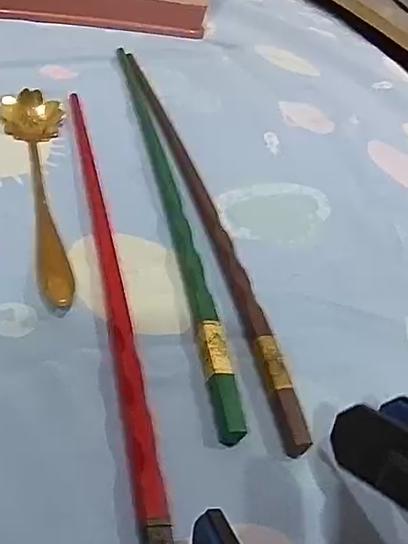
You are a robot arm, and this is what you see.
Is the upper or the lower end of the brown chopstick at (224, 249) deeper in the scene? the upper end
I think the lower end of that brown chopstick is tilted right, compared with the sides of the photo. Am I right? yes
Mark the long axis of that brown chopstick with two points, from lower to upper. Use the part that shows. (303, 454) and (127, 53)
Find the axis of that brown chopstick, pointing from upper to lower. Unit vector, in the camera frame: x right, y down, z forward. [0.28, 0.73, -0.63]
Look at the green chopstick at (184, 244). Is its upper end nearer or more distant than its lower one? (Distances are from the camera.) more distant
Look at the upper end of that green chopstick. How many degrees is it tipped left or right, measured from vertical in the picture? 16° left
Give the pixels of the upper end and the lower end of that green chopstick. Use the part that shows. (120, 48) and (235, 444)
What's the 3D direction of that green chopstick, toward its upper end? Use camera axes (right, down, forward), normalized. [-0.21, -0.72, 0.66]
